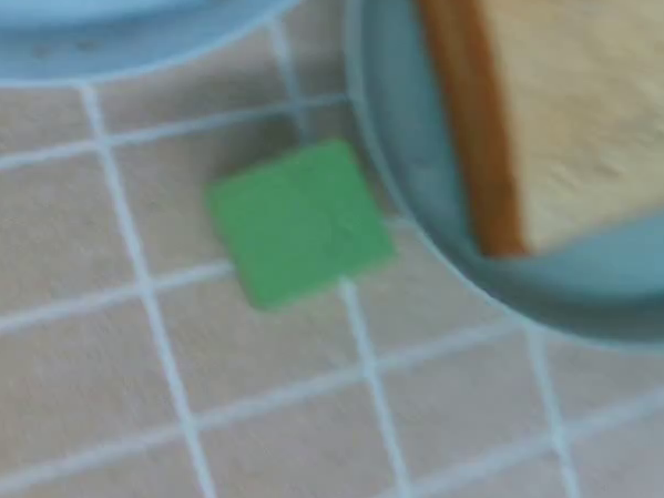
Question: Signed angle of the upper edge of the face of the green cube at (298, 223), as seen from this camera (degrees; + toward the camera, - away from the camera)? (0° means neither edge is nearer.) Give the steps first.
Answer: Normal (right, down, forward): x=0.13, y=0.05, z=-0.99
Result: 2

